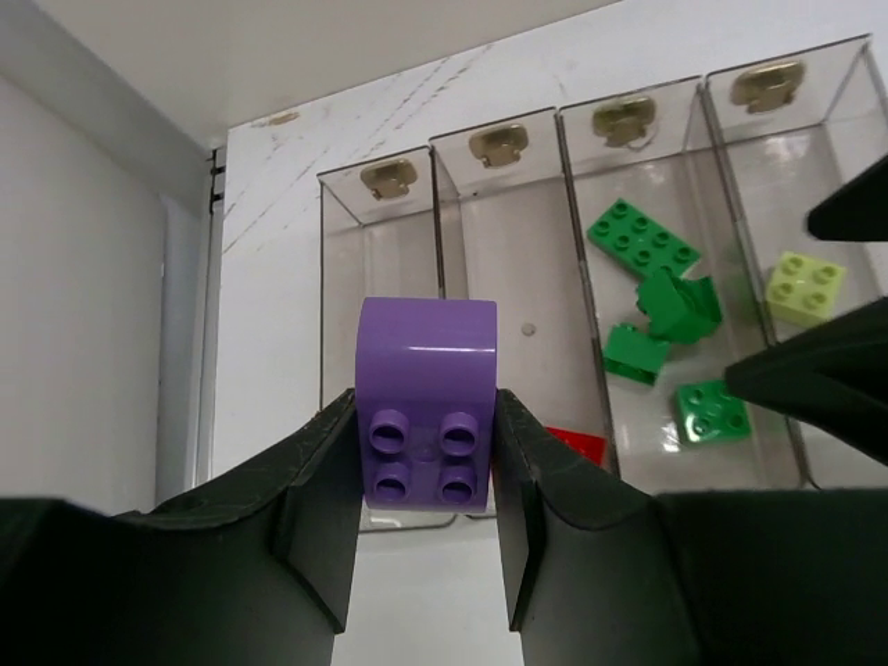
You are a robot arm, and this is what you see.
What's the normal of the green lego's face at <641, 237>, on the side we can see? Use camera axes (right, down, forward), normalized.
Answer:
(-0.33, -0.28, -0.90)
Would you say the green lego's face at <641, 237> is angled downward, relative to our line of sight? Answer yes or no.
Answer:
no
